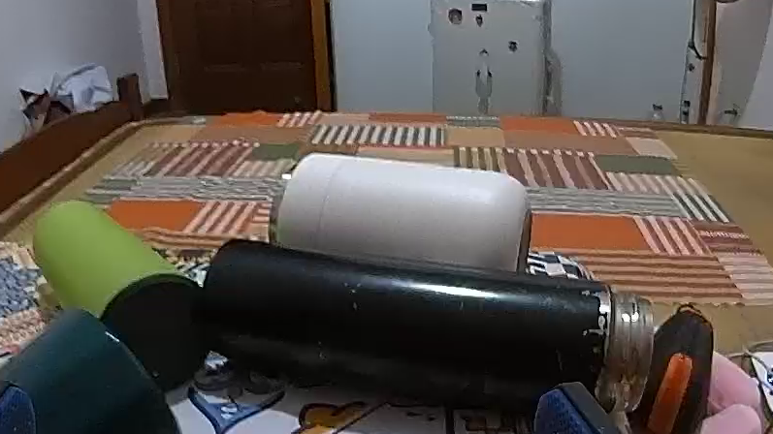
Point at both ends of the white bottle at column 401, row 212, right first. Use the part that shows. column 530, row 229 and column 272, row 196
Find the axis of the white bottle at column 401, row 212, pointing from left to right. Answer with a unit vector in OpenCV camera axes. x=0.95, y=0.12, z=-0.30
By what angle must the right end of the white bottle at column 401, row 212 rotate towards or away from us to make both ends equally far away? turn it 17 deg away from us
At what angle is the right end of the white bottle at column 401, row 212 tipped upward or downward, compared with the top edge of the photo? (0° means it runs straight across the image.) 7 deg downward
